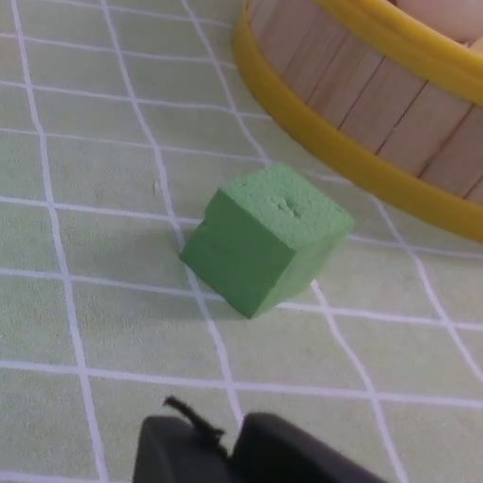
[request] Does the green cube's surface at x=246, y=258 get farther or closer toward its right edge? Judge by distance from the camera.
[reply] Closer.
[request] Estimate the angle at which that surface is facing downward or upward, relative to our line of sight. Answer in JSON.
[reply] {"direction": "down", "degrees": 19}
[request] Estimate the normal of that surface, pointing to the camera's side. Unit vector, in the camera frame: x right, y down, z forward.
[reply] x=-0.54, y=0.27, z=-0.80
